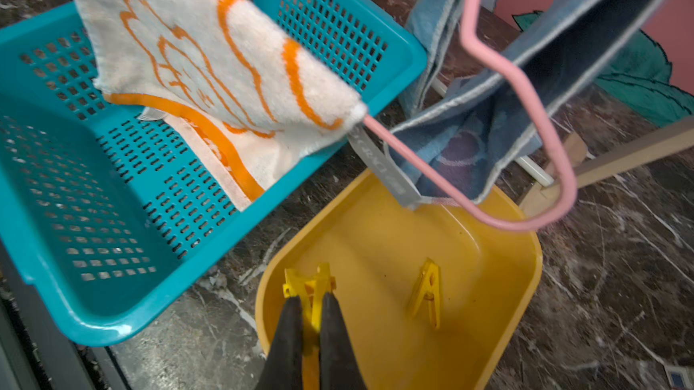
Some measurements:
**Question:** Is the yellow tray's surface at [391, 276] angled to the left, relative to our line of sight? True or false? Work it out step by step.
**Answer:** Normal (right, down, forward): [0.25, -0.36, -0.90]
Result: False.

